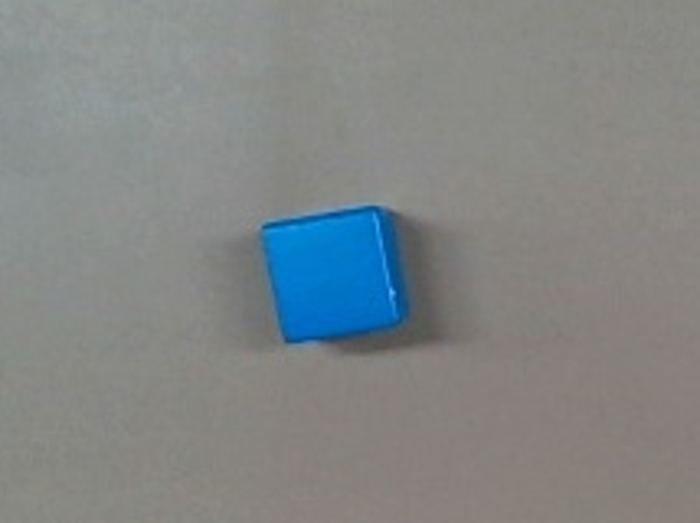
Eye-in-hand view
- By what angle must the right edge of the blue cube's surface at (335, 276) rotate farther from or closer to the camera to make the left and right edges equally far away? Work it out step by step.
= Normal (right, down, forward): [-0.19, 0.08, -0.98]
Result: Turn it farther from the camera by 12 degrees.
